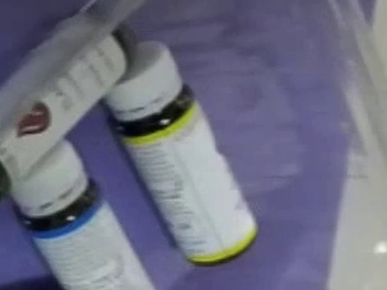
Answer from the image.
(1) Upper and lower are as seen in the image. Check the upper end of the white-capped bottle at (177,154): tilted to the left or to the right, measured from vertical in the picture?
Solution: left
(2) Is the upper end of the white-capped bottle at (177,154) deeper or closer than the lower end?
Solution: closer
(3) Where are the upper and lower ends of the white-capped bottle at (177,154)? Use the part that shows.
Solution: (127,50) and (228,259)
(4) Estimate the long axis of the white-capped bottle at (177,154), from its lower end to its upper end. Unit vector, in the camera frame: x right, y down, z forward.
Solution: [-0.35, -0.78, -0.52]
